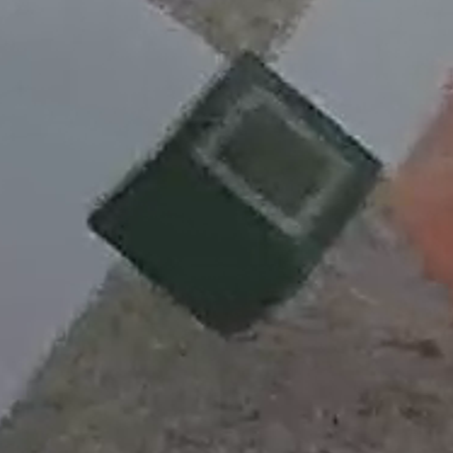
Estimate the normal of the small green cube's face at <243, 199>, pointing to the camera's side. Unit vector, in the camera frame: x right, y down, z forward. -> [0.10, 0.05, -0.99]
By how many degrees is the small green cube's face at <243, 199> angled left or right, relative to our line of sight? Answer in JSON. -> {"direction": "right", "degrees": 6}
